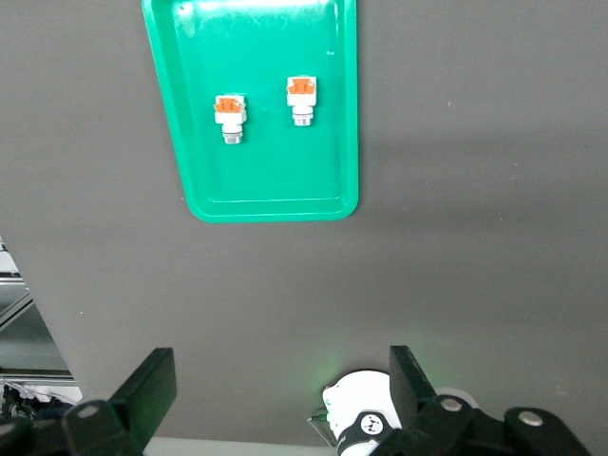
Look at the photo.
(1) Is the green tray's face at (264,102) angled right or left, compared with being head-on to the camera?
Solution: Left.
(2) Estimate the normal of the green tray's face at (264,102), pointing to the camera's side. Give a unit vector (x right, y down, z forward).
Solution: [-0.11, 0.44, -0.89]
